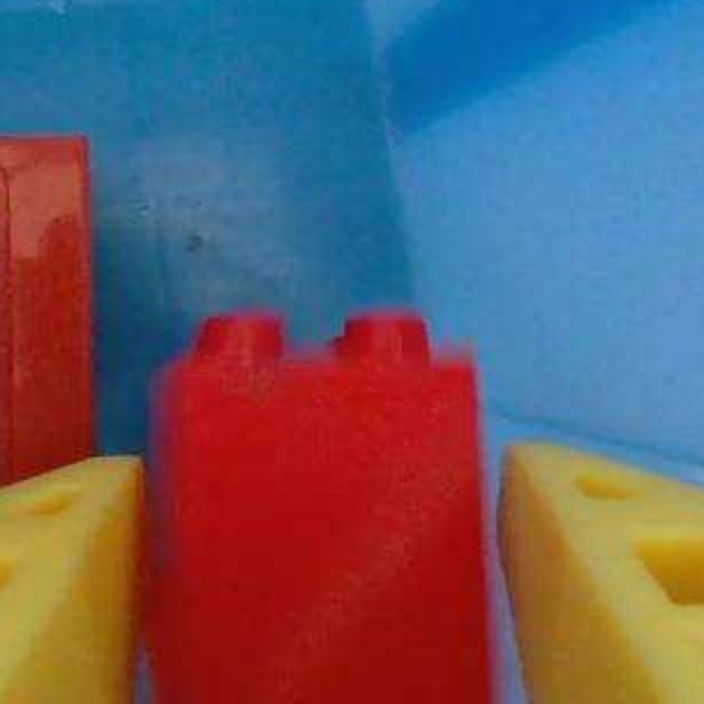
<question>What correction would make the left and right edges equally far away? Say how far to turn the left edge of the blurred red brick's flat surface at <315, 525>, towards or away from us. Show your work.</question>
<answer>Normal (right, down, forward): (0.15, 0.03, -0.99)
Result: Turn it away from us by 7°</answer>
